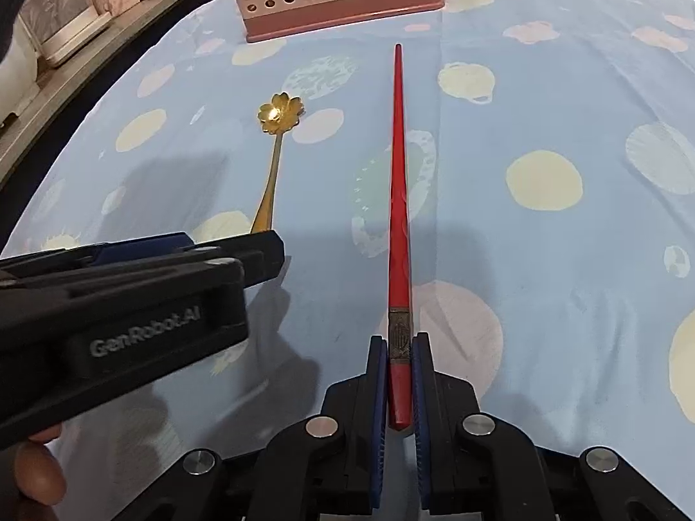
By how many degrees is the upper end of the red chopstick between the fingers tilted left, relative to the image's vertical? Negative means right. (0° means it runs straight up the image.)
0
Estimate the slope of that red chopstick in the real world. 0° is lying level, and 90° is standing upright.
3°.
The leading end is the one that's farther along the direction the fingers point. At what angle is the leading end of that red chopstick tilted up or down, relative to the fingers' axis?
Up by 38°.
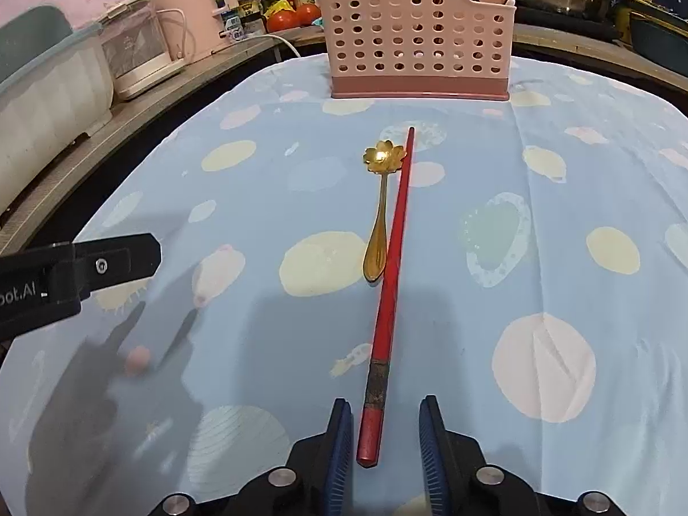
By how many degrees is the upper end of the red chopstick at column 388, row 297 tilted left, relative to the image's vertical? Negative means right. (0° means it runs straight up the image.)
-8
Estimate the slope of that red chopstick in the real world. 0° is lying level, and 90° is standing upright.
1°.
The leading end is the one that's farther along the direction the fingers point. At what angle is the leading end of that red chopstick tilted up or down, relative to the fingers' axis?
Up by 41°.
